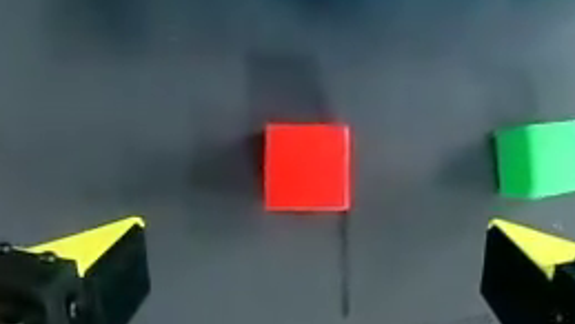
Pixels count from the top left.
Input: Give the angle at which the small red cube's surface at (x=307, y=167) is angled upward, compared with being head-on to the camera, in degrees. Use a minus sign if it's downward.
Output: 1
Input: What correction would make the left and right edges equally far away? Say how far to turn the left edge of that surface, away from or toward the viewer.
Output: Turn it away from the viewer by 5 degrees
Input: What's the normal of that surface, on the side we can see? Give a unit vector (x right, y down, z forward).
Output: x=0.05, y=-0.03, z=-1.00
